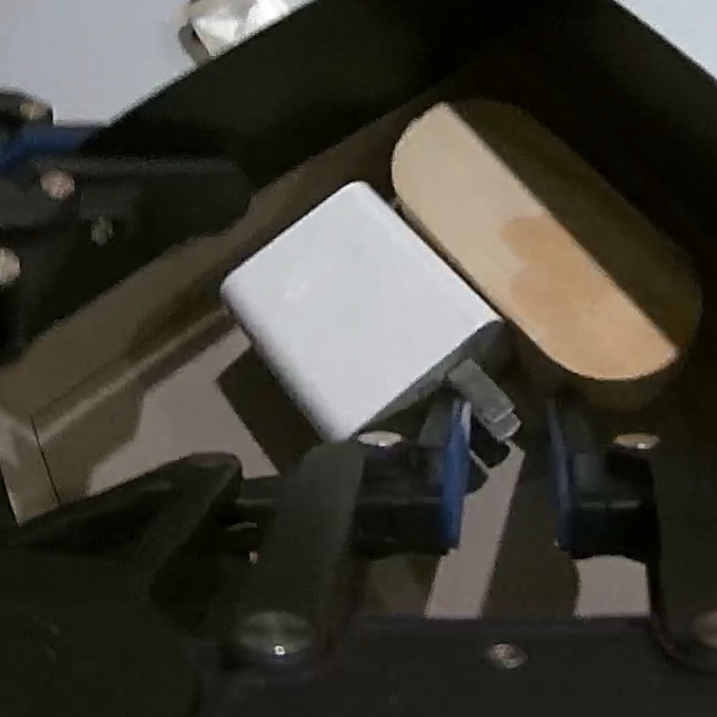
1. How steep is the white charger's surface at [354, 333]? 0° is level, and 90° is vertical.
3°
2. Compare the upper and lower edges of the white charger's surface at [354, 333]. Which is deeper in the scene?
upper
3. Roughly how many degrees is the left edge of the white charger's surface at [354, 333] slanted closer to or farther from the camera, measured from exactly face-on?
farther by 16°
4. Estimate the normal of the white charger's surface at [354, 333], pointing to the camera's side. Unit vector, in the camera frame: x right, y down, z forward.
x=-0.24, y=-0.42, z=-0.87
